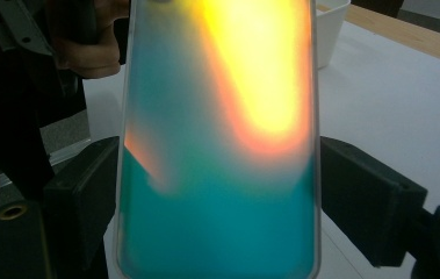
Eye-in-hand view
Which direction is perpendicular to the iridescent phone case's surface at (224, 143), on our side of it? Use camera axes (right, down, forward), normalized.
[0.09, -0.11, -0.99]
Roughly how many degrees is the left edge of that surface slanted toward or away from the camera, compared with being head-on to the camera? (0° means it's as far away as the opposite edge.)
6 deg toward.
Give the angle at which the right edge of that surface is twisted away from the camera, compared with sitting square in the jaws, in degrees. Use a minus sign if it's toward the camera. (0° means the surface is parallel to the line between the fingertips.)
-1
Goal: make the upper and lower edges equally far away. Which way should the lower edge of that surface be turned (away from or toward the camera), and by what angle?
Turn it 6 deg away from the camera.
